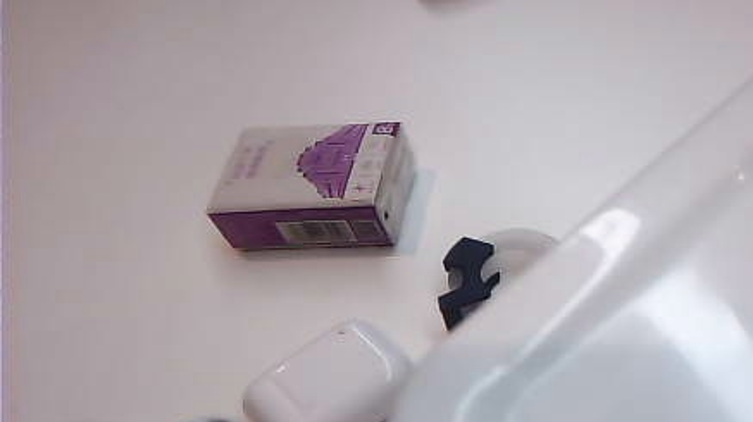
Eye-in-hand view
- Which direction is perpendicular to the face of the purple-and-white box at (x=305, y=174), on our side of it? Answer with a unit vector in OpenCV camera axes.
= (-0.31, -0.71, -0.63)
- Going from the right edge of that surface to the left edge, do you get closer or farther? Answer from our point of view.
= farther
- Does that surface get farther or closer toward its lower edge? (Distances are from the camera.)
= closer
